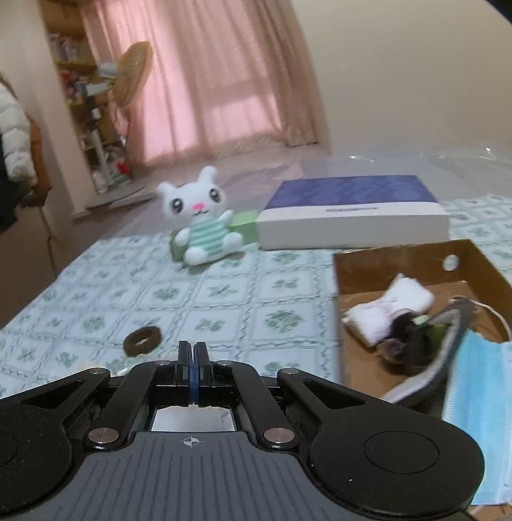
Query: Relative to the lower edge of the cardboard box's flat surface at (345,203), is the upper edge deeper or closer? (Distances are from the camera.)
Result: Deeper
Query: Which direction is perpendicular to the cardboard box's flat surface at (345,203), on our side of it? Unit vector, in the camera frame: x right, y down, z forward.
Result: [-0.18, -0.86, -0.47]
